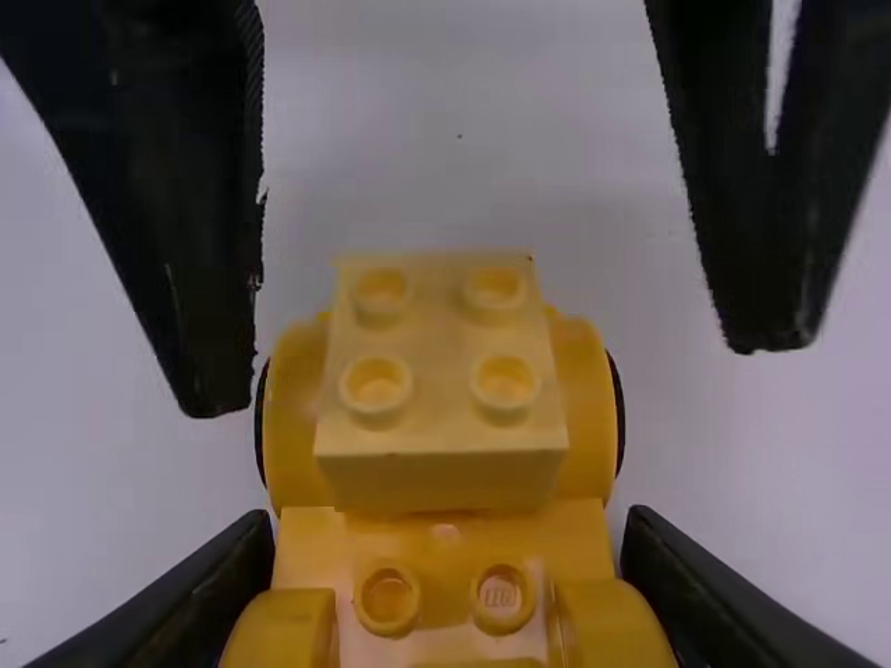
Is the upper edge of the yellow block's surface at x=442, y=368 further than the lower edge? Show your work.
Normal (right, down, forward): (0.00, -0.54, -0.84)
Result: yes
